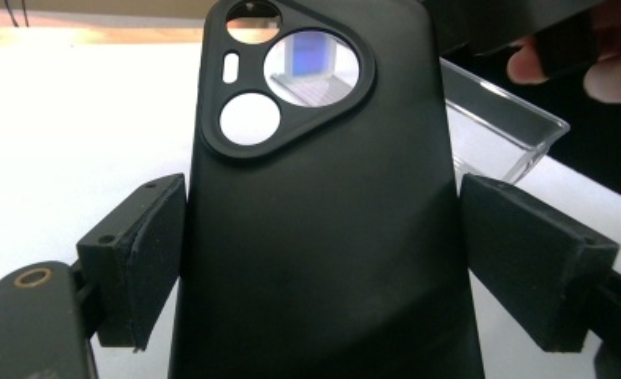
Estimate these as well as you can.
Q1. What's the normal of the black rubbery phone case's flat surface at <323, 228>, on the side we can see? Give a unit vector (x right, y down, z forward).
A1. x=0.08, y=-0.29, z=-0.95

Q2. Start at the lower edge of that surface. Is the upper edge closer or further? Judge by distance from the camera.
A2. Further.

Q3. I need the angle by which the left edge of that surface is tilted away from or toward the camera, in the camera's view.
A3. 7 deg toward the camera.

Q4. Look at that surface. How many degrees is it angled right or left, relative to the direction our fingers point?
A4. 1 deg right.

